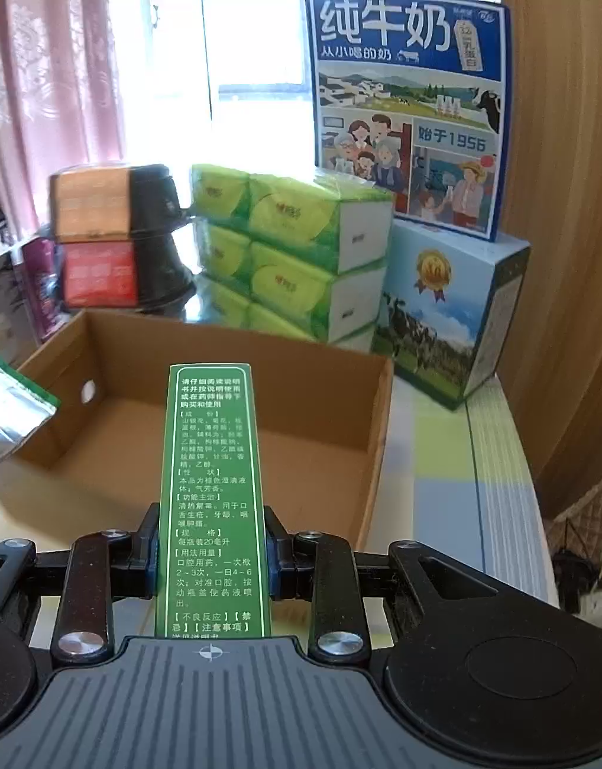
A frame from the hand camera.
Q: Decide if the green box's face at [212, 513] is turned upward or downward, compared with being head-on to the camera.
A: Upward.
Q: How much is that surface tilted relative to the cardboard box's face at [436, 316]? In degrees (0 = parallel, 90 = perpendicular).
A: 89 degrees.
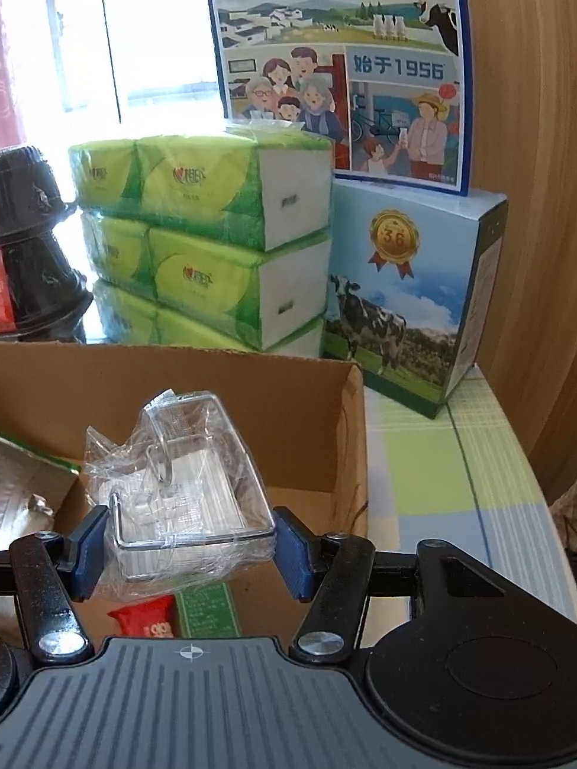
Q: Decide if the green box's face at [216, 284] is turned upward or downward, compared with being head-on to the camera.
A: Downward.
